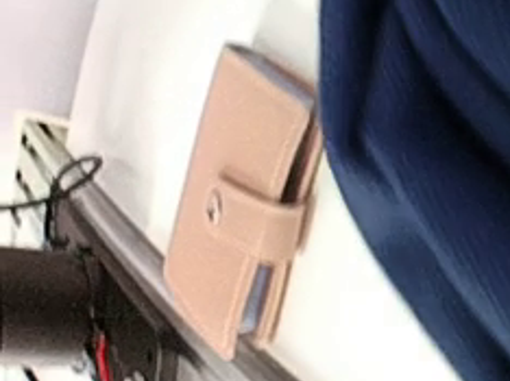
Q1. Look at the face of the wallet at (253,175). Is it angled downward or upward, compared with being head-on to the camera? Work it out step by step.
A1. Normal (right, down, forward): (-0.82, -0.08, -0.57)
Result: upward

